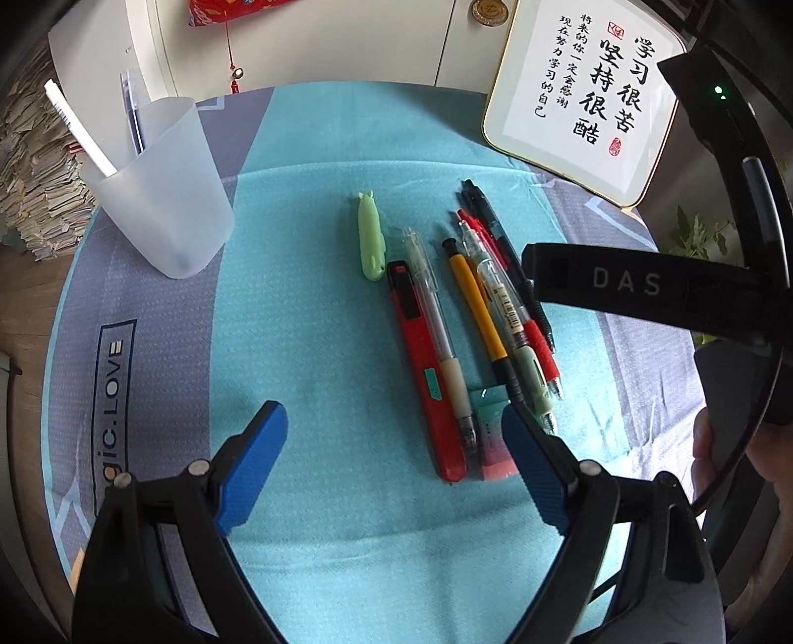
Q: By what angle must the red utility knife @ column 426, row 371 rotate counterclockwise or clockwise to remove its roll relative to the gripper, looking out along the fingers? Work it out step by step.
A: Ends: upper column 395, row 261; lower column 455, row 482
Axis, lower to upper (right, down, forward): [-0.24, -0.92, 0.30]
Fingers: [0.00, -0.26, 0.97]
Result: Turn it CW by 17 deg.
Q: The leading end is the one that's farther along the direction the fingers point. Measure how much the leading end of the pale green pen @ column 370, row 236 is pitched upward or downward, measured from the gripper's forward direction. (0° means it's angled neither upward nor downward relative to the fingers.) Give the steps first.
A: Ends: upper column 366, row 191; lower column 375, row 280
Axis, lower to upper (right, down, forward): [-0.13, -0.91, 0.39]
Fingers: [0.00, -0.26, 0.97]
Result: Up by 52 deg.
